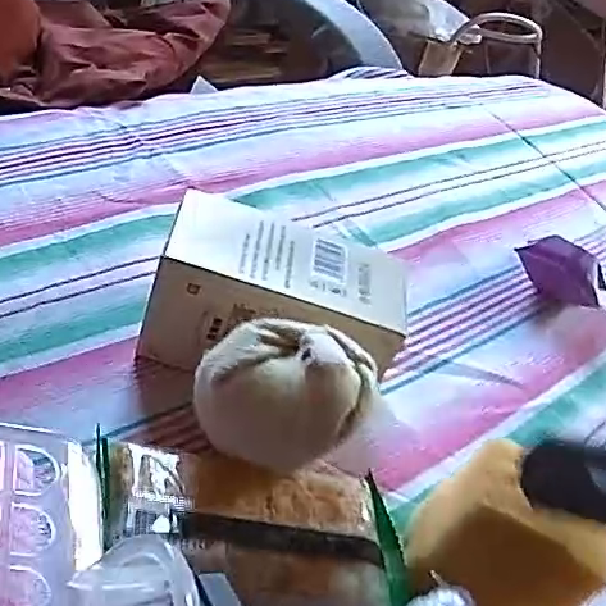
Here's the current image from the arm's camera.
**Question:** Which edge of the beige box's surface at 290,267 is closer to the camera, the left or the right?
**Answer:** left

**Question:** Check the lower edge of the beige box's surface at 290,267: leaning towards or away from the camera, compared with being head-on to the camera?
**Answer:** towards

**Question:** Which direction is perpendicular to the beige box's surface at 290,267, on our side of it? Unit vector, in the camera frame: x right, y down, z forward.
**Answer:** x=0.33, y=-0.72, z=-0.61

